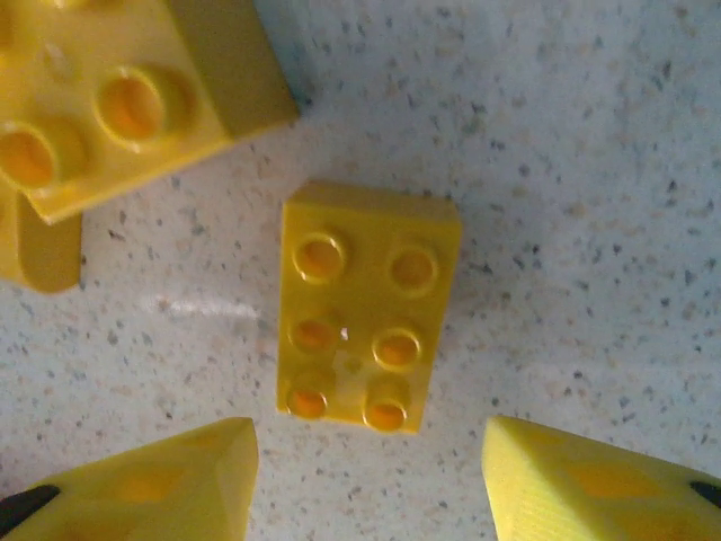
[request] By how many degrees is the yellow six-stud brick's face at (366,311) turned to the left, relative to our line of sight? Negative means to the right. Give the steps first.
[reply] Normal (right, down, forward): [-0.07, 0.39, -0.92]
Result: 4
